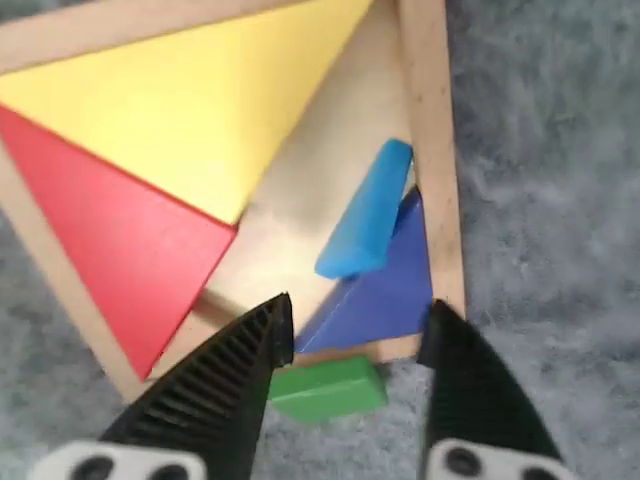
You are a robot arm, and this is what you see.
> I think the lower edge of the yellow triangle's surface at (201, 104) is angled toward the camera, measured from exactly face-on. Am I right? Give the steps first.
Normal (right, down, forward): (-0.01, 0.47, -0.88)
Result: No
